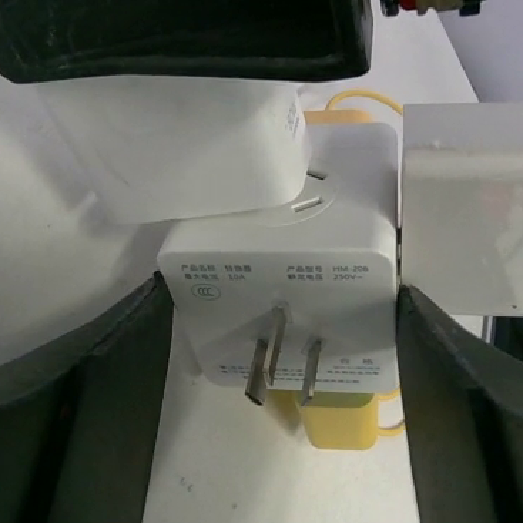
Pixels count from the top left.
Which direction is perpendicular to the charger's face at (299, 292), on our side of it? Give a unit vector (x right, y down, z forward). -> [-0.17, 0.68, -0.72]
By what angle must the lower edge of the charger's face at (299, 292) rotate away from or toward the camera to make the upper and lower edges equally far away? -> Turn it toward the camera by 46 degrees.
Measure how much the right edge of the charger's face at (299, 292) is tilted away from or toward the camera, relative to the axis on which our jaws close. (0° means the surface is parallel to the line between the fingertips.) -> Toward by 5 degrees.
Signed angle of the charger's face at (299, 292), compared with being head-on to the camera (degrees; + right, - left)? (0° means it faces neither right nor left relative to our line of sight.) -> -10
